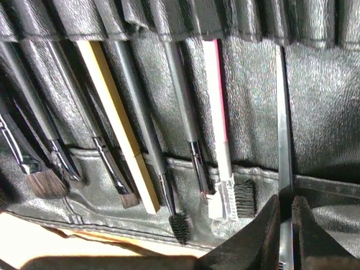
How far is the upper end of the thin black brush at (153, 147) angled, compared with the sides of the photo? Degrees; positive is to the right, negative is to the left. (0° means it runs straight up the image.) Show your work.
Ends: upper (120, 41); lower (184, 243)
Result: -18
